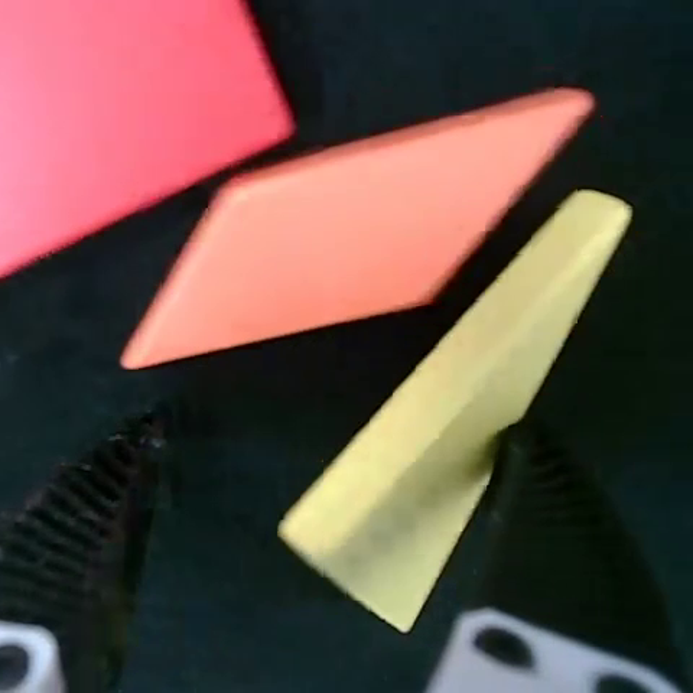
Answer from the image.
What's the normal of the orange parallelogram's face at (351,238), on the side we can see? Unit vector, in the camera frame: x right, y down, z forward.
x=0.27, y=0.56, z=-0.78

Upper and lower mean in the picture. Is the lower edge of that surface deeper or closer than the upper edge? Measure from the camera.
Deeper

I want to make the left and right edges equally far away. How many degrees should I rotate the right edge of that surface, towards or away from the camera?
Turn it towards the camera by 18°

